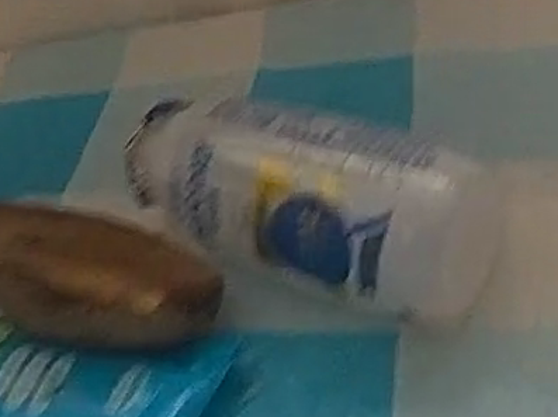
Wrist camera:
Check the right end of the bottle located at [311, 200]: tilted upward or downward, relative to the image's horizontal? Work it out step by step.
Ends: right [491, 264]; left [129, 140]
Result: Down.
